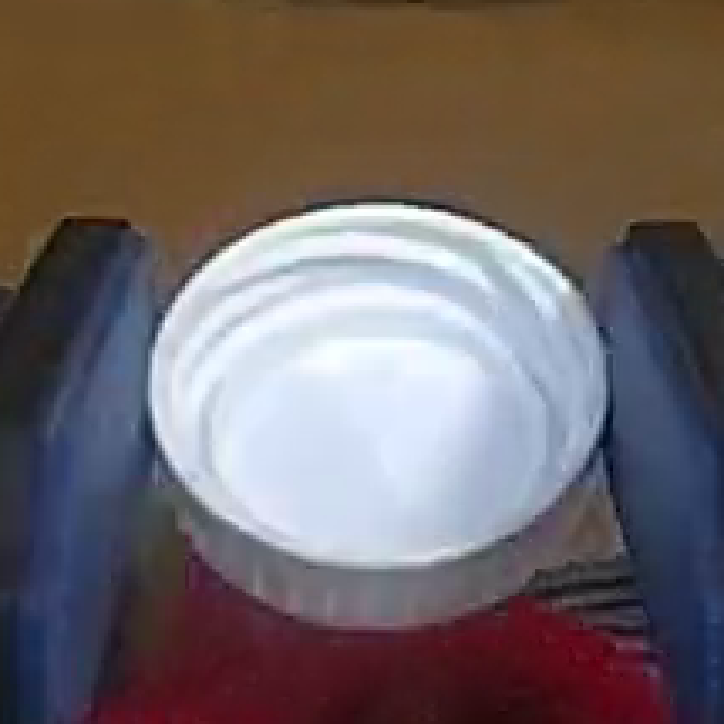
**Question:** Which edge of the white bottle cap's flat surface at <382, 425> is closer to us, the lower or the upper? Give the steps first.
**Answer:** Normal (right, down, forward): (-0.05, -0.43, -0.90)
Result: lower

